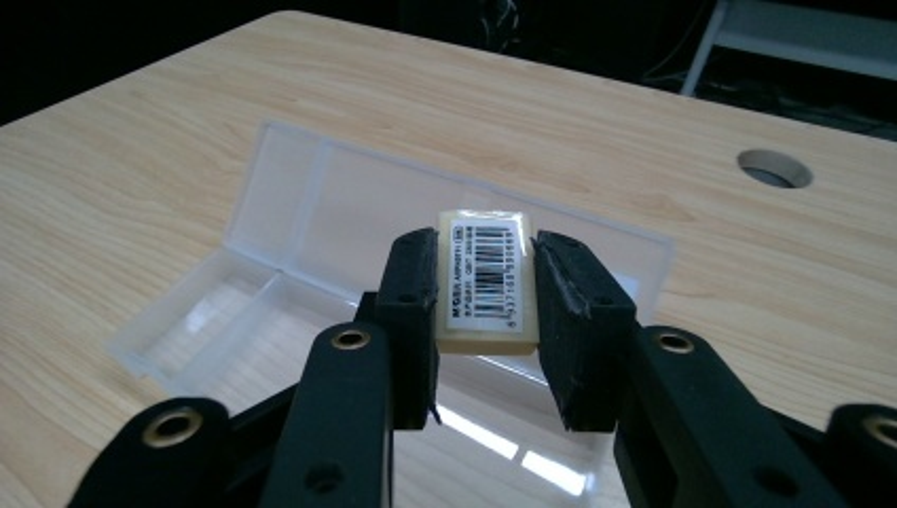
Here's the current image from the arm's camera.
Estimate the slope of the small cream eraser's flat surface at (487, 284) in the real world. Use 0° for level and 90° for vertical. 10°
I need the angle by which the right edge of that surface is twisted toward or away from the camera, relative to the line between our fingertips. 0°
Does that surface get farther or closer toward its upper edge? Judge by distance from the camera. farther
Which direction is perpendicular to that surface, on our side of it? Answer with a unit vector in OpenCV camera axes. x=0.00, y=-0.56, z=-0.83
